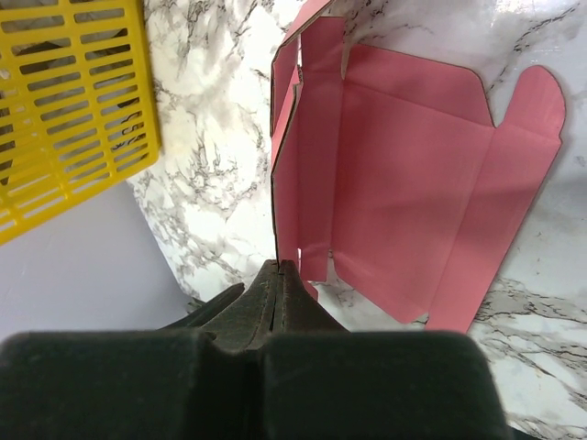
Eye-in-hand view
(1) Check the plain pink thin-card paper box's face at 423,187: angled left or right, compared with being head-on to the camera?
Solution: Left.
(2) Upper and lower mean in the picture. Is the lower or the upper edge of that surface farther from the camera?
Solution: Lower.
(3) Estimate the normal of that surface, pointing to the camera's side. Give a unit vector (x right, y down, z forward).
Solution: x=-0.74, y=0.42, z=-0.53
